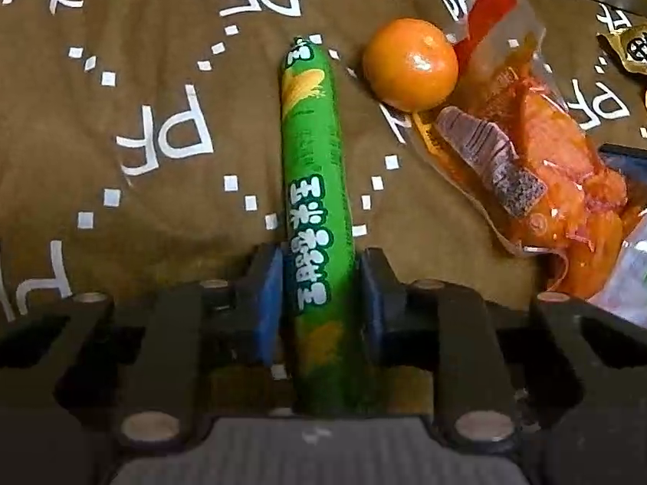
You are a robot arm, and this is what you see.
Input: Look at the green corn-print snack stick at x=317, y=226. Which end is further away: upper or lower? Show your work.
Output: Ends: upper x=301, y=38; lower x=333, y=414
Axis, lower to upper (right, down, forward): [-0.08, -0.89, 0.45]
Result: upper
